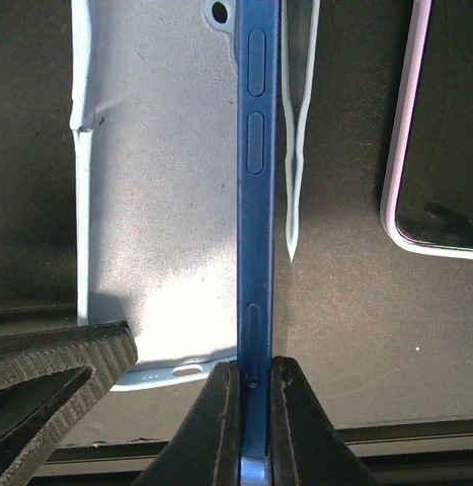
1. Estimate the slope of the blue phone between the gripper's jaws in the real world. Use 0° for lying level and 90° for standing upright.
5°.
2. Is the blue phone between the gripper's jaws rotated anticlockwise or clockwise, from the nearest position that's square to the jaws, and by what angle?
Clockwise by 1°.
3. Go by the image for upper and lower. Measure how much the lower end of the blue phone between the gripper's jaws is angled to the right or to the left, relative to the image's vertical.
Left by 1°.
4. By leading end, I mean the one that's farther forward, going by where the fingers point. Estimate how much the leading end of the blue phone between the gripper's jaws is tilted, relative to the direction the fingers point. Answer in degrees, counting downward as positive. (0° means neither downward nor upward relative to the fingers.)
-75
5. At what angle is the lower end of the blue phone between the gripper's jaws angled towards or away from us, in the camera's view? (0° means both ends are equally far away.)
Away by 15°.
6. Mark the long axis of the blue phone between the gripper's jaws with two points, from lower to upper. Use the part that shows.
(x=253, y=478) and (x=258, y=0)
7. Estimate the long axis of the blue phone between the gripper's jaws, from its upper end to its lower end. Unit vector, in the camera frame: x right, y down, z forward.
x=0.00, y=0.98, z=0.19
